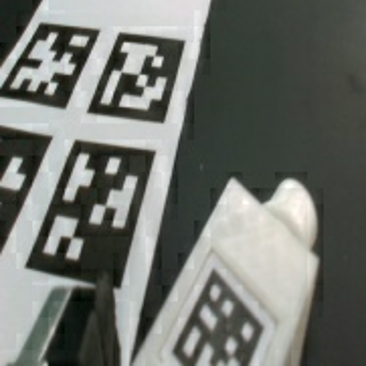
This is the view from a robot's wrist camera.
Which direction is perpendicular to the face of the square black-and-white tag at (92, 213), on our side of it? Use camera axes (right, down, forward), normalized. x=-0.15, y=-0.66, z=-0.74
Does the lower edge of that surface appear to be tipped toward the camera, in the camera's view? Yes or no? yes
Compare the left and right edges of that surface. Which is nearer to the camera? right
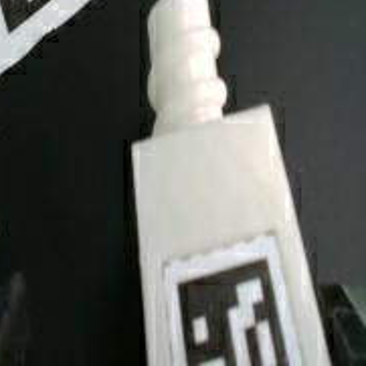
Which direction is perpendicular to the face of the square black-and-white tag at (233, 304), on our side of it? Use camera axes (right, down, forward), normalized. x=0.01, y=-0.43, z=-0.90
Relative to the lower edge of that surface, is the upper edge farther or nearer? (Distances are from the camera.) farther
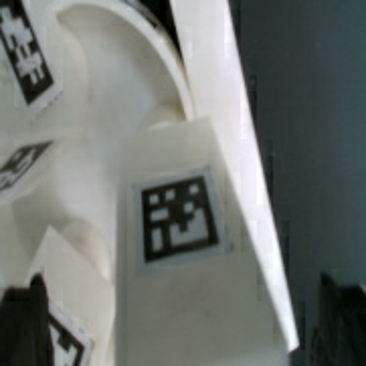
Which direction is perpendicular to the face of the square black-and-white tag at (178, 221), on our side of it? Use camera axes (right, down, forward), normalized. x=-0.09, y=-0.83, z=-0.54
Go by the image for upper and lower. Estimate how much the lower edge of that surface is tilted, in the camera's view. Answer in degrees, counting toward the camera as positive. 53
